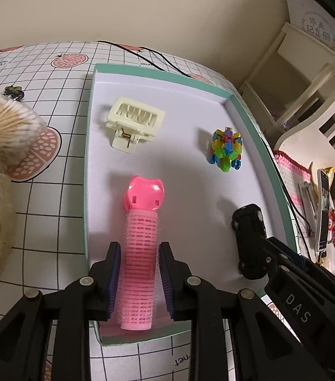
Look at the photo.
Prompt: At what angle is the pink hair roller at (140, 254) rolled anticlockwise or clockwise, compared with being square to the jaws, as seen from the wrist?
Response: 5 degrees clockwise

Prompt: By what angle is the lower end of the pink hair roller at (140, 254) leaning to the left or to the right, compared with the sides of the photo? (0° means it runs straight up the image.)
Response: 4 degrees to the left

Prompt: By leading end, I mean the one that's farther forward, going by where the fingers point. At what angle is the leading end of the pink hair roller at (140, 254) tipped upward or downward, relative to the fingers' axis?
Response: 53 degrees upward

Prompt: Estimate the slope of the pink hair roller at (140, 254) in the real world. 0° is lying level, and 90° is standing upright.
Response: 2 degrees

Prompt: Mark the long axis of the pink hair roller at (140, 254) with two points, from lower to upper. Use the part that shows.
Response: (134, 330) and (146, 176)

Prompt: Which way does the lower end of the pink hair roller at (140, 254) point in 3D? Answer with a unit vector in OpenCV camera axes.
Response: x=-0.01, y=0.90, z=-0.43

